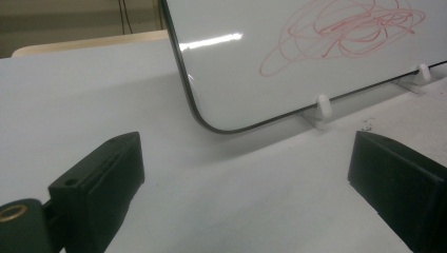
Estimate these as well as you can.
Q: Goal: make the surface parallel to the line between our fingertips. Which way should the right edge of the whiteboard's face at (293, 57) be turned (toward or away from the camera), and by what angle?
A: turn it 22° toward the camera
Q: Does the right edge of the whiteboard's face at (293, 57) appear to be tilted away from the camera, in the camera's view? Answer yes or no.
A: yes
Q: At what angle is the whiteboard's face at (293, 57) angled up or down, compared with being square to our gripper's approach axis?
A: 19° up
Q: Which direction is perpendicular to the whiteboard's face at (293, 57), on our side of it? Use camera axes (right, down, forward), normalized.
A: [0.38, -0.01, -0.92]
